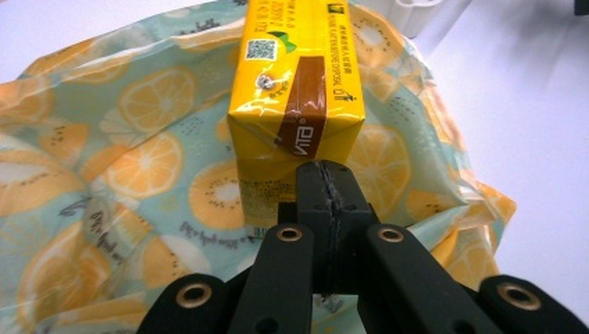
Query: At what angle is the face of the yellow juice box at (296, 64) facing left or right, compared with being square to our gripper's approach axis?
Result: 5° right
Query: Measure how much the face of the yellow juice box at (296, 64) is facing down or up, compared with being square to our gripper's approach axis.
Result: 44° up
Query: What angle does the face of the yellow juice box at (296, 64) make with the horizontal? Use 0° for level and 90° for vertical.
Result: 5°
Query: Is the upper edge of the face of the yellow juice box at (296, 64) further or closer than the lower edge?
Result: Further
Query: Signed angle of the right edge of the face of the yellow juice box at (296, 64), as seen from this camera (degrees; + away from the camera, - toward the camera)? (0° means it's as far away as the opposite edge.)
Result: 6
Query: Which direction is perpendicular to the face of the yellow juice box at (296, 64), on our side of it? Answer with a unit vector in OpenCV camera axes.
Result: x=0.07, y=-0.44, z=-0.90
